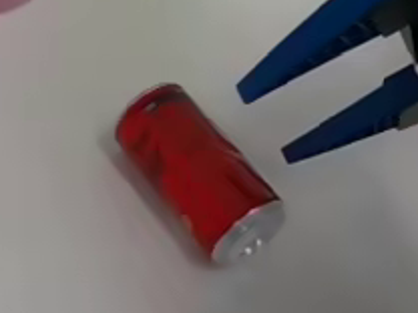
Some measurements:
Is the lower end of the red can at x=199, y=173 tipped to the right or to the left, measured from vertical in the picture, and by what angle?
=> To the right by 39 deg.
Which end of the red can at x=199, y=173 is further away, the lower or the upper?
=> The upper end.
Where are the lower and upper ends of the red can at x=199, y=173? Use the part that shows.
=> x=259, y=248 and x=137, y=98
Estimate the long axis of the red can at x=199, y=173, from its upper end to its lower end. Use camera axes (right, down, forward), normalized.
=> [0.58, 0.70, -0.41]
